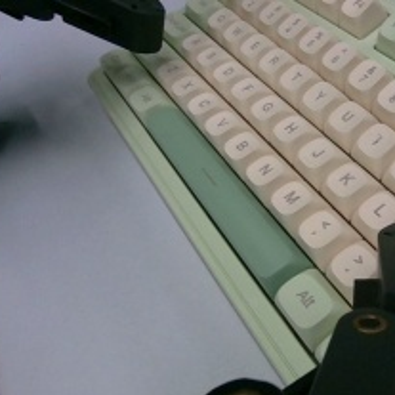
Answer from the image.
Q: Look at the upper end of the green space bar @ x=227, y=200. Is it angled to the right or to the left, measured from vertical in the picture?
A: To the left
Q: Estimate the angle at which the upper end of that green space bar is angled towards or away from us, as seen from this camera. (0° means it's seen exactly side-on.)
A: 49 degrees away from us
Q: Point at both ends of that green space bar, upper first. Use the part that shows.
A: x=154, y=108 and x=292, y=281
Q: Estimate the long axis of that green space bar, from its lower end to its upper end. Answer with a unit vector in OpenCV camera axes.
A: x=-0.38, y=-0.55, z=0.74
